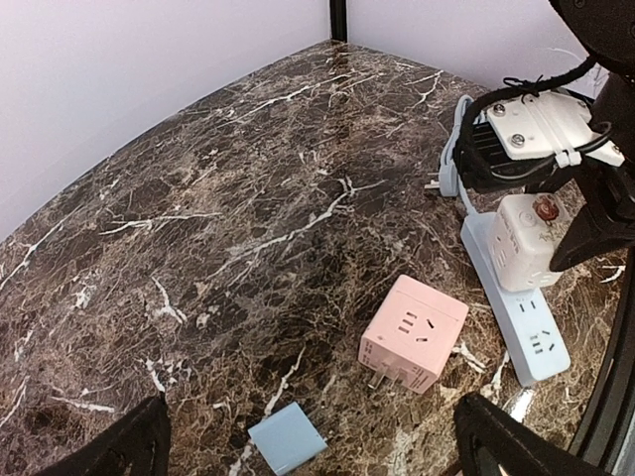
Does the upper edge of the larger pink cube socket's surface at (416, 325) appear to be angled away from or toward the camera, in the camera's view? Away
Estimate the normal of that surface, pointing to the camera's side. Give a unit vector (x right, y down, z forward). [-0.07, -0.62, -0.79]
